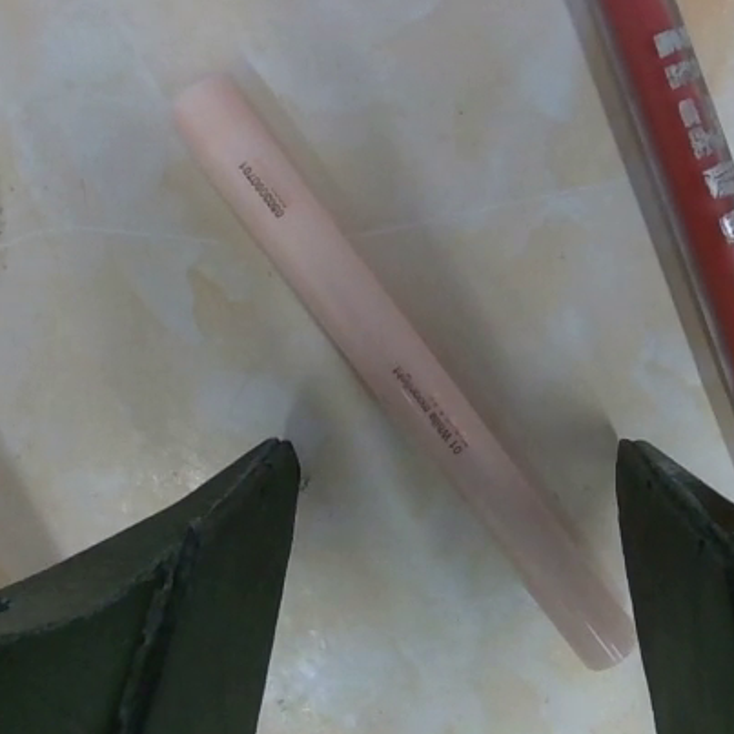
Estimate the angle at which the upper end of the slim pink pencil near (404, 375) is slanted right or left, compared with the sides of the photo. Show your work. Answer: Ends: upper (183, 91); lower (624, 656)
Result: Left by 38 deg
